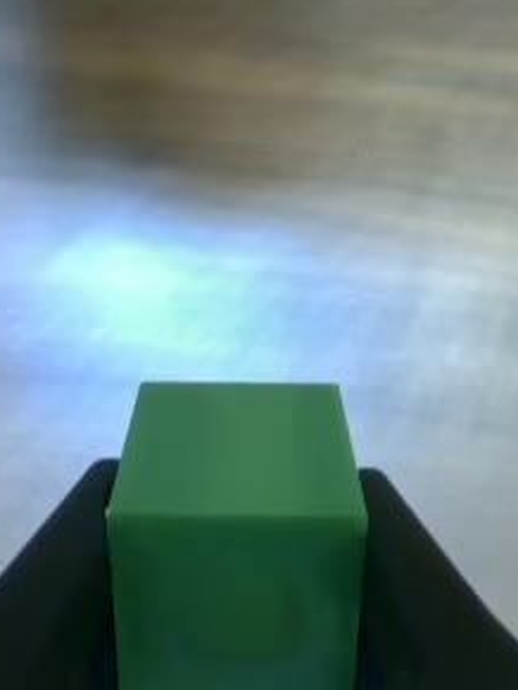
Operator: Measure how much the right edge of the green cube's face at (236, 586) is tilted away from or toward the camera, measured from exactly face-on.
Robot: 0 degrees
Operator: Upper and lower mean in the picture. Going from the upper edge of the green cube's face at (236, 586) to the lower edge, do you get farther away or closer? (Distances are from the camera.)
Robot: Farther away
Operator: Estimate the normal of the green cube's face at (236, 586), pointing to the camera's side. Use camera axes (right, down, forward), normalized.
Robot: [0.03, 0.35, -0.94]
